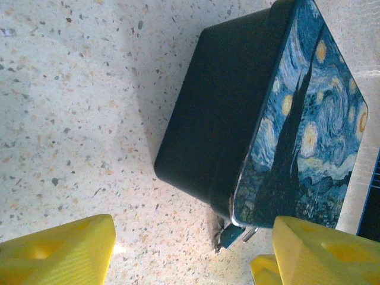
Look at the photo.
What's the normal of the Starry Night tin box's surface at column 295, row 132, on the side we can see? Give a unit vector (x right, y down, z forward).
x=0.63, y=0.16, z=-0.76
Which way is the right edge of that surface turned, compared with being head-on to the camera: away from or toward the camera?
away
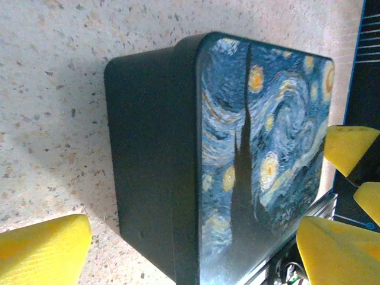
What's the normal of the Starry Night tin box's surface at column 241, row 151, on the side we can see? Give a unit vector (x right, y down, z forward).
x=0.71, y=0.16, z=-0.69
